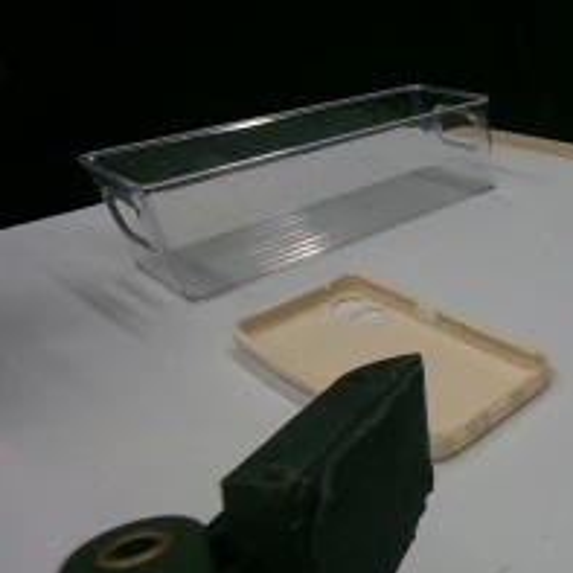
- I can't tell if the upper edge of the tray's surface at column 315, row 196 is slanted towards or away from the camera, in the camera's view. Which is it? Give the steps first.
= Normal (right, down, forward): [0.50, 0.34, -0.80]
Result: Towards the camera
